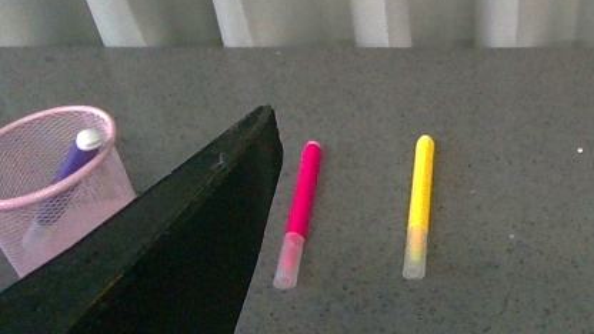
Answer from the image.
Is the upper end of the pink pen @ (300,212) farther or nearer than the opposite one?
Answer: farther
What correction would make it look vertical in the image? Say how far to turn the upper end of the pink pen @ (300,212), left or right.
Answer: turn it 12 degrees left
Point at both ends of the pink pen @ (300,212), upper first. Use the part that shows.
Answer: (315,142) and (283,289)
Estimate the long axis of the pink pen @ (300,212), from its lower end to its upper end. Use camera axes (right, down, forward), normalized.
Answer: x=0.16, y=-0.75, z=0.65
